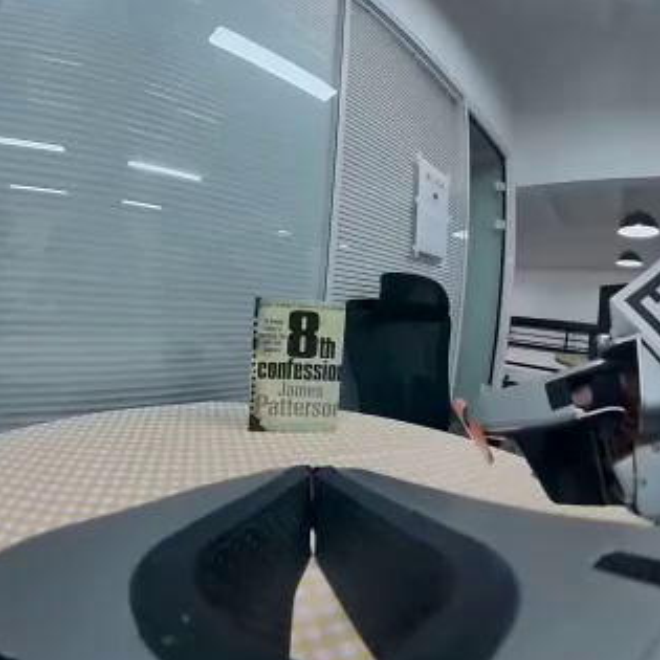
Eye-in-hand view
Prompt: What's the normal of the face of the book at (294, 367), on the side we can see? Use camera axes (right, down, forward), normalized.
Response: x=0.23, y=0.09, z=-0.97

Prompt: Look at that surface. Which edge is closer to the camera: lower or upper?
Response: upper

